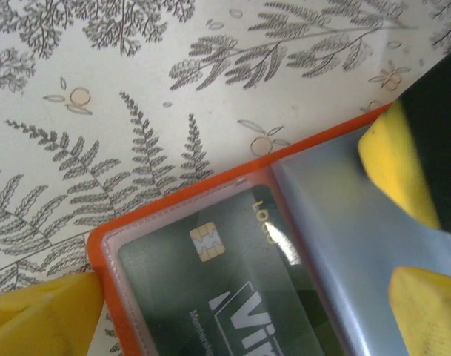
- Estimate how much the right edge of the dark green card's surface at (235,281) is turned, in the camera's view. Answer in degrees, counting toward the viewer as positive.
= -4
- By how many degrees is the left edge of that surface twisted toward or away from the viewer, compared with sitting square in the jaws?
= 5 degrees toward
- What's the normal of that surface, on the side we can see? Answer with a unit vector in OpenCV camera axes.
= x=0.02, y=-0.15, z=-0.99
